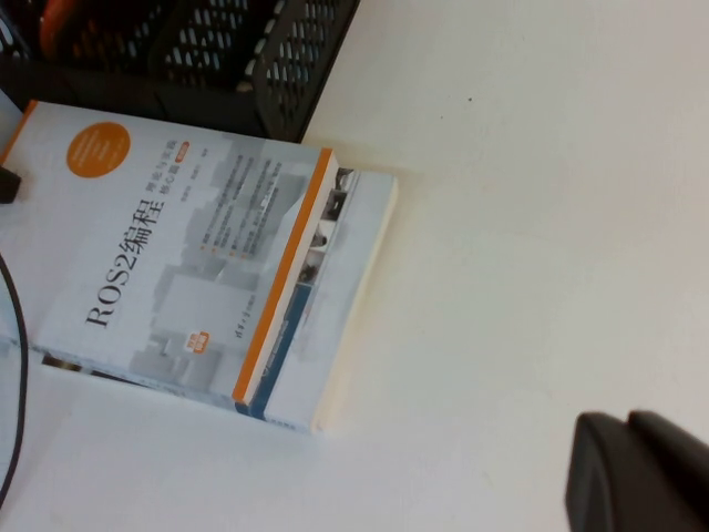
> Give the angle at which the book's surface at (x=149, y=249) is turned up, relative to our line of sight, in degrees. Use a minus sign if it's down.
27
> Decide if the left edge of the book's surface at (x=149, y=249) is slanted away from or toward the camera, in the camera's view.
away
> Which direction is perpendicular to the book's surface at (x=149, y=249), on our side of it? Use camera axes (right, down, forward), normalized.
[-0.14, -0.39, -0.91]
